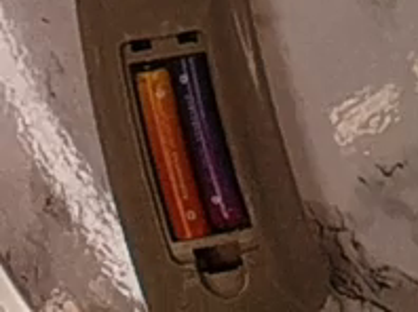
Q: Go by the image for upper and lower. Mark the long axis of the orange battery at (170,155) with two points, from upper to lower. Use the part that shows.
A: (152,71) and (192,238)
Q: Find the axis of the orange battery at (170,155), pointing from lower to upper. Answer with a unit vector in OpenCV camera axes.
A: x=-0.20, y=-0.98, z=-0.01
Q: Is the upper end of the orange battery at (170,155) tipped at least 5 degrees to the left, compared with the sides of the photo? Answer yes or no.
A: Yes.
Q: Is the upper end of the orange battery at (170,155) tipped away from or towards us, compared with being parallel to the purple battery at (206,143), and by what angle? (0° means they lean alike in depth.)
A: 0 degrees.
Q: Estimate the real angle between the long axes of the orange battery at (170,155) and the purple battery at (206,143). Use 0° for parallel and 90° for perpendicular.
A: 2 degrees.
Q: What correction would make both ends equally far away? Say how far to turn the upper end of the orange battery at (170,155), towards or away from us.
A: 0 degrees.
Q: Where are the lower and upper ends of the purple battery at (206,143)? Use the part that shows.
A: (232,230) and (185,56)
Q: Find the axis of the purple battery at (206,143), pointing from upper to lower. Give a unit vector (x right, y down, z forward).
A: x=0.23, y=0.97, z=0.00
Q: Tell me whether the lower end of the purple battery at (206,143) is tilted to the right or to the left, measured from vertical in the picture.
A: Right.
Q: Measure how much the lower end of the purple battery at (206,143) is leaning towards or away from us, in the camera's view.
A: Towards by 1 degree.
